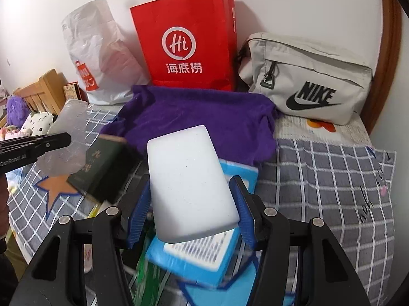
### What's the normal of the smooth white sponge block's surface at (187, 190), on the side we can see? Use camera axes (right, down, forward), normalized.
x=-0.10, y=-0.48, z=-0.87

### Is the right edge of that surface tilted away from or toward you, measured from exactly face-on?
Toward

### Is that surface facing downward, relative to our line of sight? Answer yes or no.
No

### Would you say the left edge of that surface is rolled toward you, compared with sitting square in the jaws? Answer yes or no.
No

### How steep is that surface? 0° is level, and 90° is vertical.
9 deg

